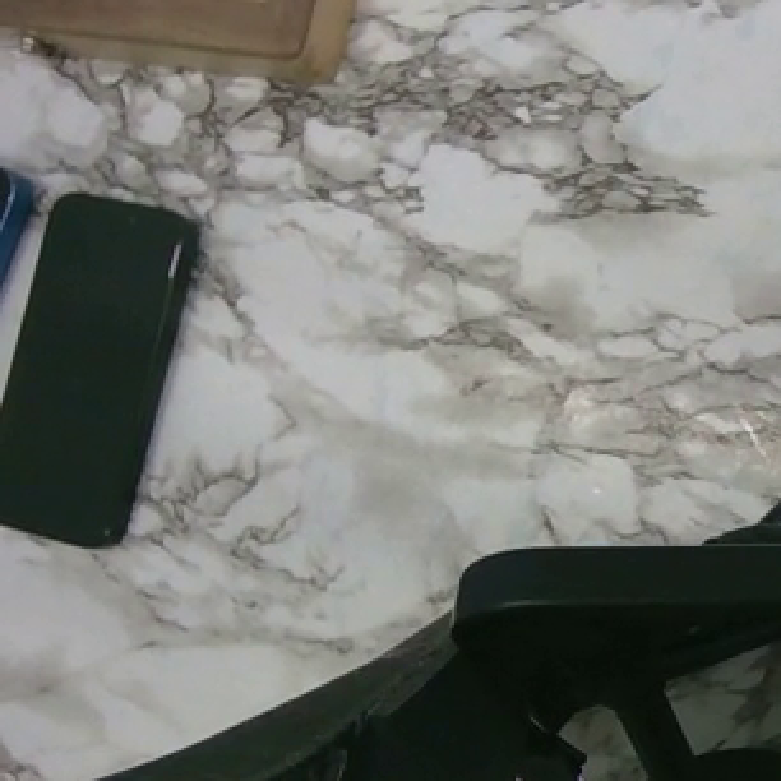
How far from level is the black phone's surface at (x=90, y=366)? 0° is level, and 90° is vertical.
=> 2 degrees
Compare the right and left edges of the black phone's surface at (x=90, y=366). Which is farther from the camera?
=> The left edge
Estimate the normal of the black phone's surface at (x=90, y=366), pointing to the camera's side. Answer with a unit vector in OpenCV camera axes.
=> (-0.53, -0.14, -0.84)
